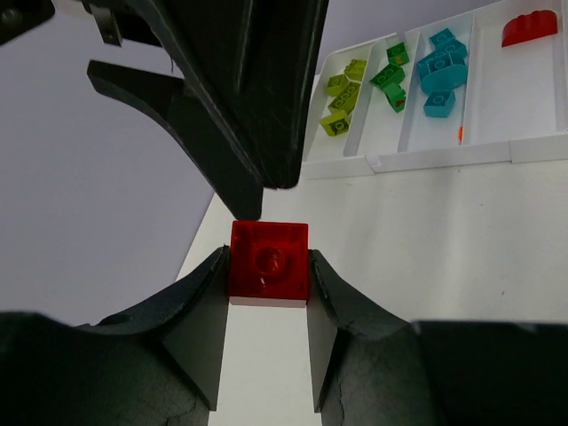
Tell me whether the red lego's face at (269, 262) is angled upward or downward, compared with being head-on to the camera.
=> upward
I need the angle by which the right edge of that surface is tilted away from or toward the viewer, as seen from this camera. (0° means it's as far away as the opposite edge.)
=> 5° toward the viewer
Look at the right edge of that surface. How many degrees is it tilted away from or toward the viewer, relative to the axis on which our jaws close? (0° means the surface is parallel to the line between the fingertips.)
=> 3° toward the viewer
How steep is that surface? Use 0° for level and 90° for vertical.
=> 31°
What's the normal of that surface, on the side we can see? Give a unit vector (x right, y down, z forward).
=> (-0.04, -0.40, -0.92)
